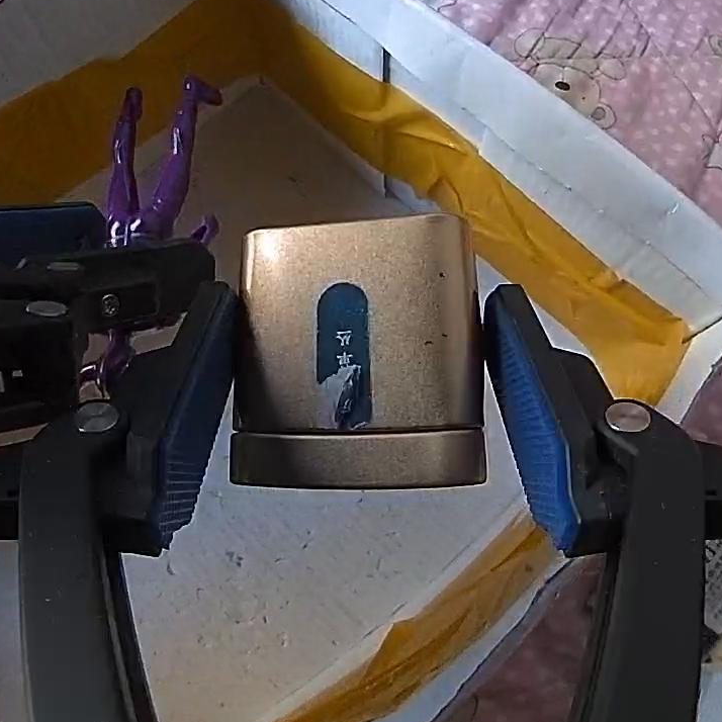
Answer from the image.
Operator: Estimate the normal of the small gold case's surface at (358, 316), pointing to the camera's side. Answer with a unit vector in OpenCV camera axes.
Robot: [-0.18, -0.15, -0.97]
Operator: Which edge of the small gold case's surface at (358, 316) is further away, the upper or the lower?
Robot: upper
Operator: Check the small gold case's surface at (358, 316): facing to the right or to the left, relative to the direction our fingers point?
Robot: left
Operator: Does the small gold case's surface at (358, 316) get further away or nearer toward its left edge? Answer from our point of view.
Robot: further away
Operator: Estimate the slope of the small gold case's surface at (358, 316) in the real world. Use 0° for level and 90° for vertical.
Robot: 9 degrees
